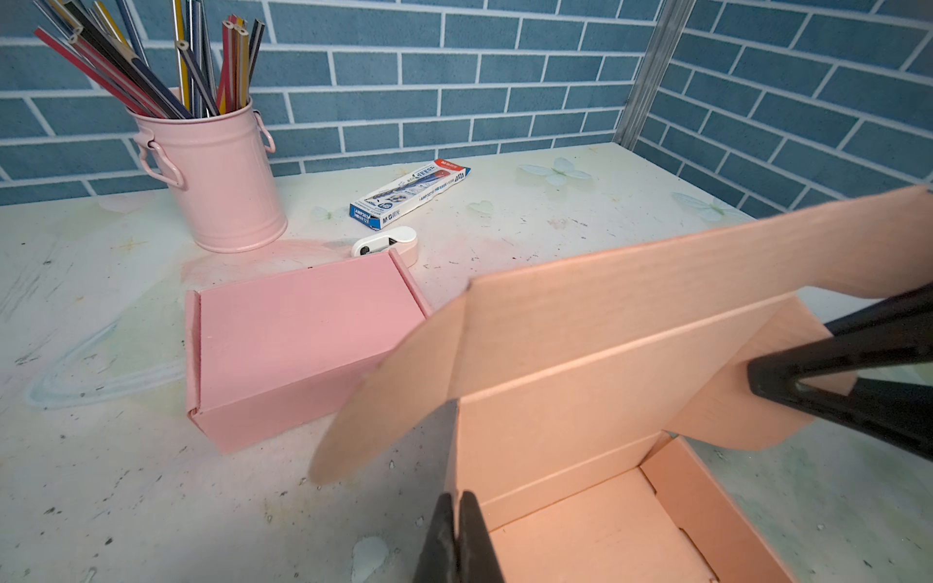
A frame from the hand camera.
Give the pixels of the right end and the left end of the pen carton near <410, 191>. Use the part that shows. <467, 160> and <354, 222>
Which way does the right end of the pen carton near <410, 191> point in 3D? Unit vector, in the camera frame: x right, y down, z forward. x=0.55, y=-0.51, z=0.66
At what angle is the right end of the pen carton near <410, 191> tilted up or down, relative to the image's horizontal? Up by 29°.
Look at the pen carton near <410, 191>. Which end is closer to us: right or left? The left end.
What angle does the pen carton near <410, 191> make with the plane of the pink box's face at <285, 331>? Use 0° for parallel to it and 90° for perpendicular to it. 1°.
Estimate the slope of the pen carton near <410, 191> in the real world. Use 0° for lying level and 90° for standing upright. 1°.
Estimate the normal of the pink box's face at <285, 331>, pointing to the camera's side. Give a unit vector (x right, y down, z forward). x=0.12, y=-0.75, z=-0.65
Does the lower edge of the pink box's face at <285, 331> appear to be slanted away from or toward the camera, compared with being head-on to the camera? Toward the camera.
